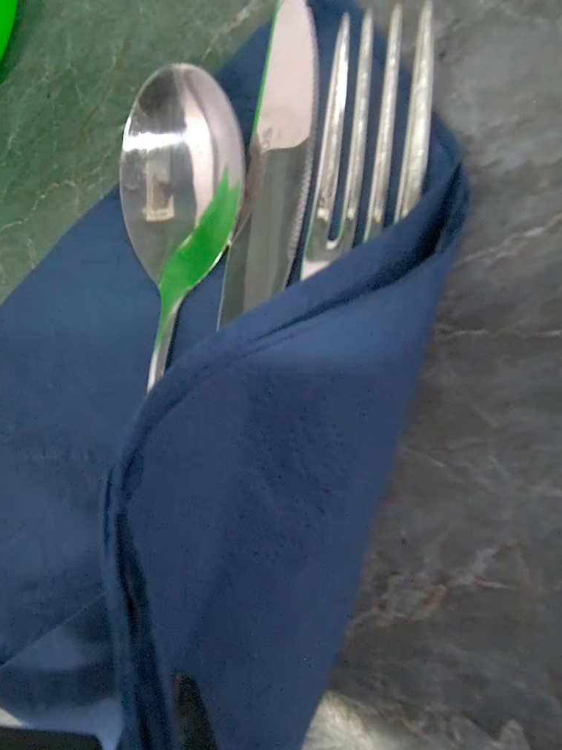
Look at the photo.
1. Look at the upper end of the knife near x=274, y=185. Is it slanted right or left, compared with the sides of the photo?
right
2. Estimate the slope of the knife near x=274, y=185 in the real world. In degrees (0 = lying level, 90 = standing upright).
0 degrees
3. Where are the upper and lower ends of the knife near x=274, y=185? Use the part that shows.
x=307, y=0 and x=248, y=331
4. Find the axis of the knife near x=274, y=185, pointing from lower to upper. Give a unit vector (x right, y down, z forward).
x=0.18, y=-0.98, z=0.00
